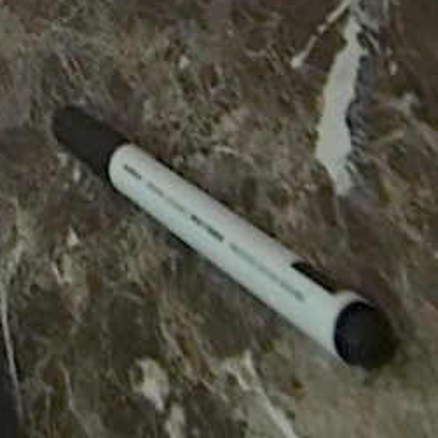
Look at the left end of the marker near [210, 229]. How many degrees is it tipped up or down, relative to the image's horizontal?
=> up by 36 degrees
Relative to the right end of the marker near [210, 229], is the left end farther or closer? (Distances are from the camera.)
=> farther
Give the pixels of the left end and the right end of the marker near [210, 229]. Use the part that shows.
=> [55, 114] and [391, 363]
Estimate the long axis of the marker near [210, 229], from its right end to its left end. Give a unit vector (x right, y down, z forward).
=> x=-0.60, y=-0.35, z=0.72
